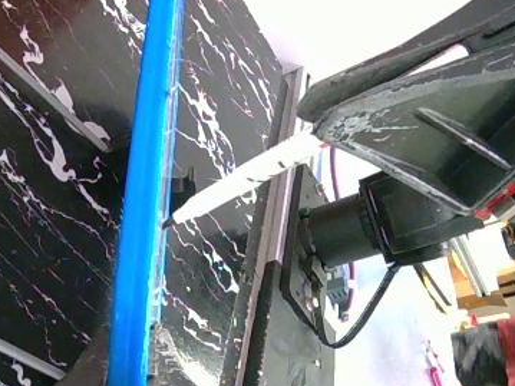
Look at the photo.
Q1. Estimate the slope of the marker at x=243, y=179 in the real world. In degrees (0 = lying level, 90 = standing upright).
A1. 76 deg

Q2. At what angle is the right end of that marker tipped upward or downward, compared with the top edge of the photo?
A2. upward by 30 deg

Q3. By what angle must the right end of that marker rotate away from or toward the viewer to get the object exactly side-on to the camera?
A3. turn it away from the viewer by 11 deg

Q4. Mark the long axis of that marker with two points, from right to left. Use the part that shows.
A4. x=319, y=136 and x=171, y=220

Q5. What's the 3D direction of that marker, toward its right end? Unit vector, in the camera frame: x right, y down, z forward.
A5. (0.86, -0.48, -0.18)

